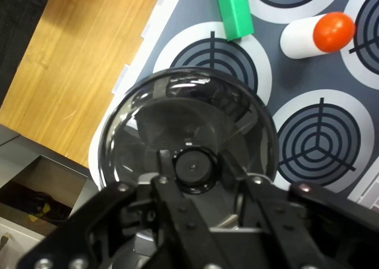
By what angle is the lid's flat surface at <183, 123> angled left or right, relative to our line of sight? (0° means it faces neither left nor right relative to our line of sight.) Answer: Right by 7°.
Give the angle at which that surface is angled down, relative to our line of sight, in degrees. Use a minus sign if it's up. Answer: 3
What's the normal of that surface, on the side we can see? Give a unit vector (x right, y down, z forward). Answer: [0.15, 0.10, -0.98]
